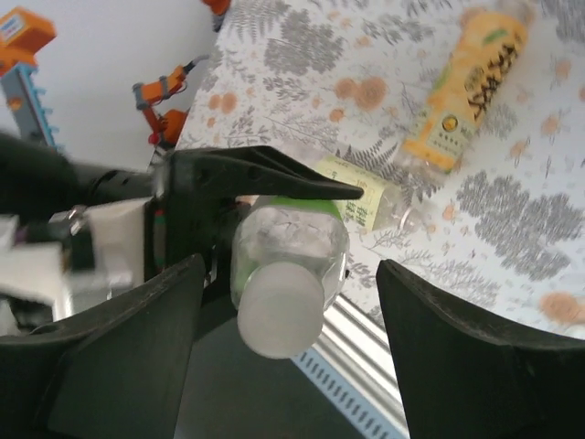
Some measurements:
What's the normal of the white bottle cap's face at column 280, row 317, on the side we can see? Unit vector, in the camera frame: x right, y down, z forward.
[0.04, 0.16, -0.99]
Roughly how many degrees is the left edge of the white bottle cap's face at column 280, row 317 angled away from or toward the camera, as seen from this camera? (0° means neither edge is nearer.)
1 degree toward the camera.
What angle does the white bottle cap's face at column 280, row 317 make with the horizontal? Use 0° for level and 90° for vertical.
41 degrees.
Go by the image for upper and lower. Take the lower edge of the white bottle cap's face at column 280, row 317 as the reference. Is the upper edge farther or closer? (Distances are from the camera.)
Closer.
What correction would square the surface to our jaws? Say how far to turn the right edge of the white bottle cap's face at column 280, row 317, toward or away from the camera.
Turn it 3 degrees toward the camera.
